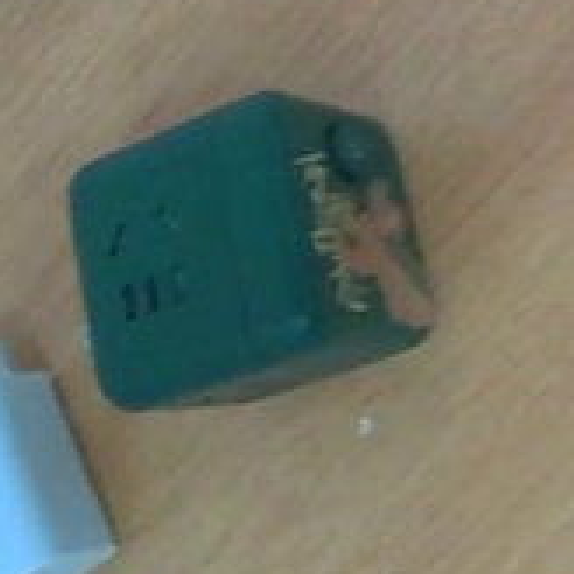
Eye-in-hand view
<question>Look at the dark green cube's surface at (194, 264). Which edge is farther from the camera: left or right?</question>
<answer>left</answer>
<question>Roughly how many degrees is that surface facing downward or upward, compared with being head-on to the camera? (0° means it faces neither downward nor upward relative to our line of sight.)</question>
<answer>4° up</answer>
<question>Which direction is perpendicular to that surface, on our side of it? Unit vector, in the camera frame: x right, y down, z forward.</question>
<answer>[-0.54, -0.04, -0.84]</answer>
